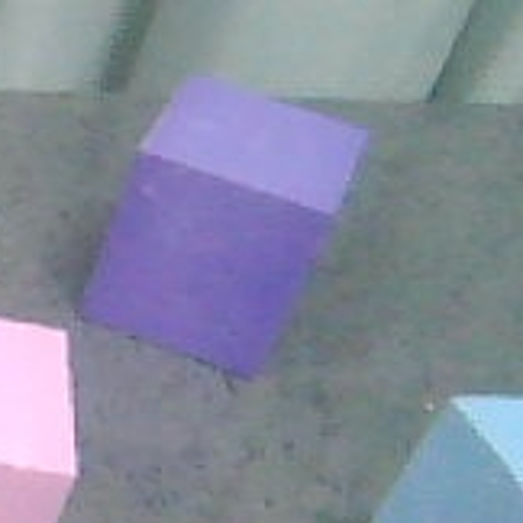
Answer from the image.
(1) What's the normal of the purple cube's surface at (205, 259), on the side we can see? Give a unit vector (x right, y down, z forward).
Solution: (-0.20, 0.44, -0.88)
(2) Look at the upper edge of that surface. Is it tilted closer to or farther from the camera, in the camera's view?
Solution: closer to the camera
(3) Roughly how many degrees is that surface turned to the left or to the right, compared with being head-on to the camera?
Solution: to the left by 14 deg
